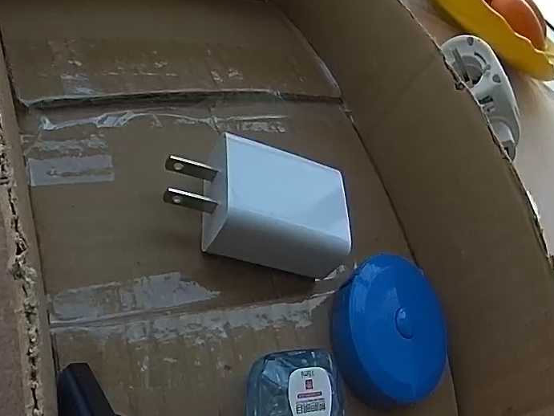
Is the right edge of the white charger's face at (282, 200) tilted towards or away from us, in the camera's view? Away from us
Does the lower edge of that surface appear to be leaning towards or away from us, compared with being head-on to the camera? Towards us
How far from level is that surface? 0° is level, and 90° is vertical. 0 degrees
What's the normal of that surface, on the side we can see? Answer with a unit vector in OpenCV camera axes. x=0.47, y=-0.53, z=-0.71
